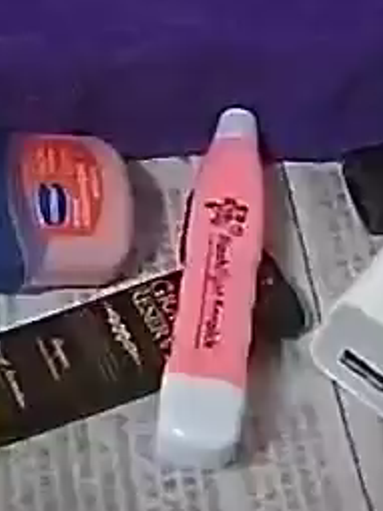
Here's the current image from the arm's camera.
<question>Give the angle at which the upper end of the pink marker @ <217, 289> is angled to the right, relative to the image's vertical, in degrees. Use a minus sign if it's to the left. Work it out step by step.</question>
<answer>Ends: upper <237, 108>; lower <193, 469>
Result: 7</answer>
